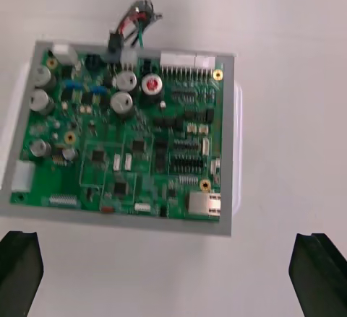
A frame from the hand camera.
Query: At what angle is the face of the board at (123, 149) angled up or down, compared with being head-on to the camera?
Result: Up by 7°.
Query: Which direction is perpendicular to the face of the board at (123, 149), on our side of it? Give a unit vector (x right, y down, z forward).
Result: [0.01, -0.08, -1.00]
